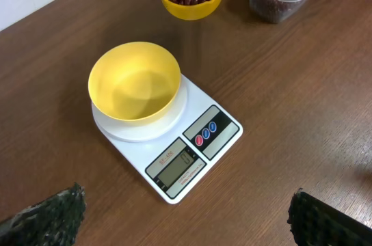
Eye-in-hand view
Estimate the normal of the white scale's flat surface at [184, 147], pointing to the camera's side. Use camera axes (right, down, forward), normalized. (0.04, -0.32, -0.95)
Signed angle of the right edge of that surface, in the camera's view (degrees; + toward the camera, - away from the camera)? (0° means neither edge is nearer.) -2
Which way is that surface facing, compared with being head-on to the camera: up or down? up
